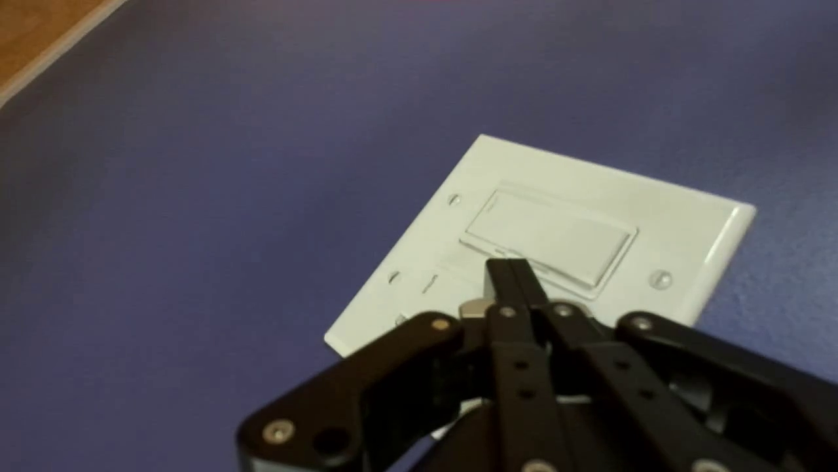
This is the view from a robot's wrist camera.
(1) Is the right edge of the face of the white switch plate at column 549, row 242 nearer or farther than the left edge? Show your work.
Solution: Normal (right, down, forward): x=-0.45, y=-0.53, z=-0.72
Result: Nearer.
